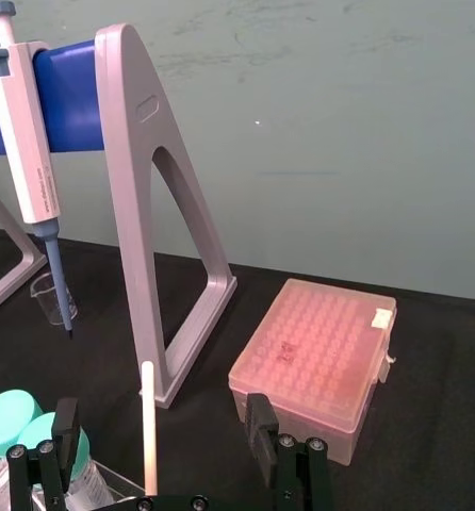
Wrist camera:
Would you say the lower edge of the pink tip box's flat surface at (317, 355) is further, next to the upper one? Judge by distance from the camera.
no
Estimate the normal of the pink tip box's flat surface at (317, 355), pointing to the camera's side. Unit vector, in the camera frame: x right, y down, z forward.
x=-0.12, y=-0.79, z=-0.60
